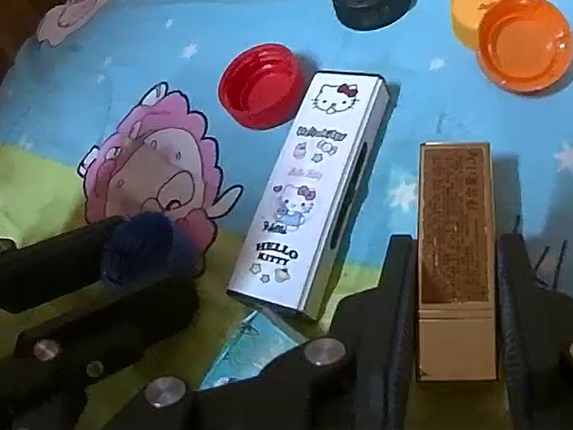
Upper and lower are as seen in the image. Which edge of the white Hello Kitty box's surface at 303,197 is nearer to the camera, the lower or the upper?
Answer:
Lower
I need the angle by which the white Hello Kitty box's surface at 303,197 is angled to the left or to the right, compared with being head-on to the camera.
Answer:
Left by 26°
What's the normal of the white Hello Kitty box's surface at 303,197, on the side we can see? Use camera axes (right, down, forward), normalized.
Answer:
[-0.41, -0.43, -0.80]
